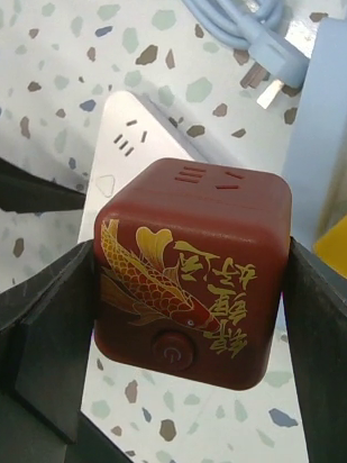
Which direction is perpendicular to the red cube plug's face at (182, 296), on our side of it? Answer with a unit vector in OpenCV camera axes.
(-0.26, 0.39, -0.89)
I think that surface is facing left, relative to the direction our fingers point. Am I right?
yes
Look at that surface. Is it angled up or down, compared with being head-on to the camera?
down
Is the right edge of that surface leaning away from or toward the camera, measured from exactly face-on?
toward
